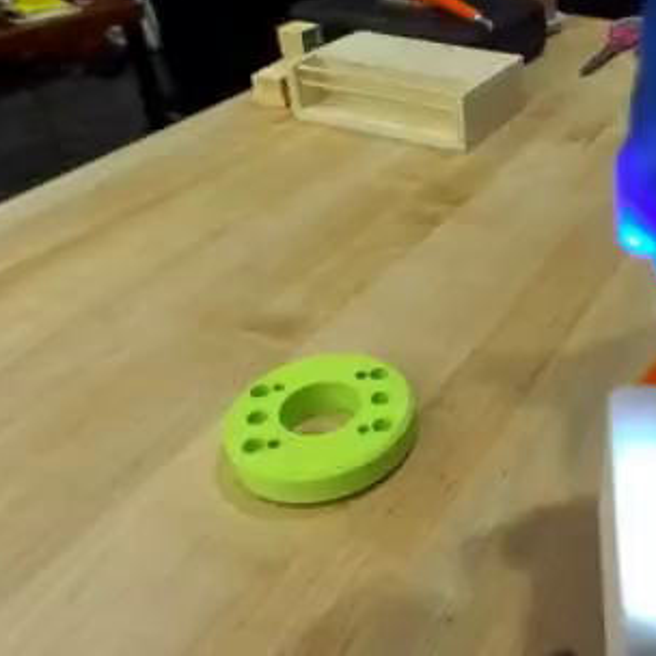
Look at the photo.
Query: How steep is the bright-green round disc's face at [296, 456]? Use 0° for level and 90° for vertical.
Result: 1°
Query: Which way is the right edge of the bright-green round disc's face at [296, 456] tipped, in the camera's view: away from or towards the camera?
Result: Towards the camera
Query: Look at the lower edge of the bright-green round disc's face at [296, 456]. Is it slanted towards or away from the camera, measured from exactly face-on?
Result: Towards the camera
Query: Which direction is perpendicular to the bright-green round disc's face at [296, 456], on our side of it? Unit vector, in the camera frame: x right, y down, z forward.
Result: x=-0.15, y=-0.79, z=-0.59
